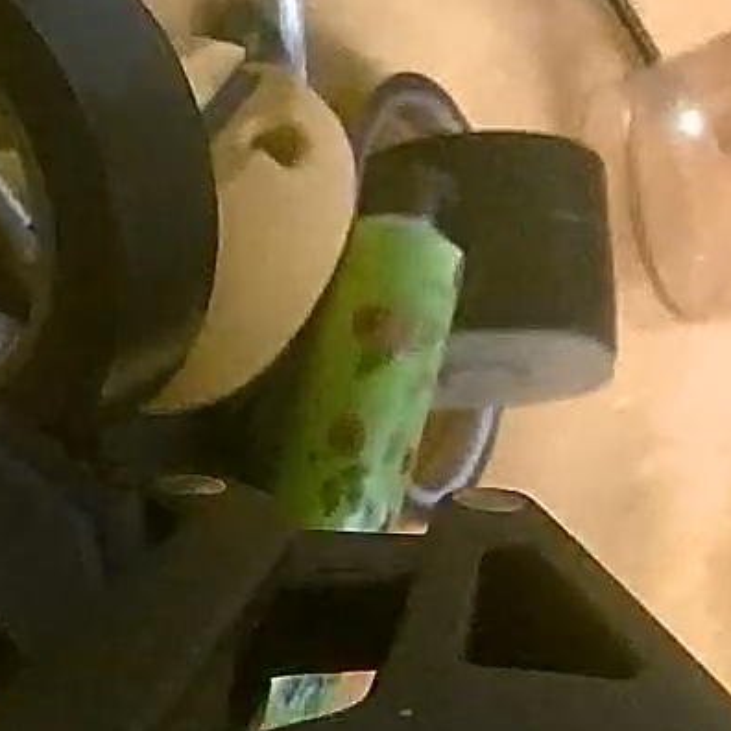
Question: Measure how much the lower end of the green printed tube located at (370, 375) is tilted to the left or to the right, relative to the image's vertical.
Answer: To the left by 14°

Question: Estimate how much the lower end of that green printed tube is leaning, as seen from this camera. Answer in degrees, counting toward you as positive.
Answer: 7

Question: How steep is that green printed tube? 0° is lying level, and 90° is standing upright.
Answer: 12°

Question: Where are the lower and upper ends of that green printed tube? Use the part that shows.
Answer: (326, 532) and (406, 216)

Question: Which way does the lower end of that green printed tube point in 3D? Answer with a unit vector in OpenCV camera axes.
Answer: (-0.24, 0.96, -0.12)

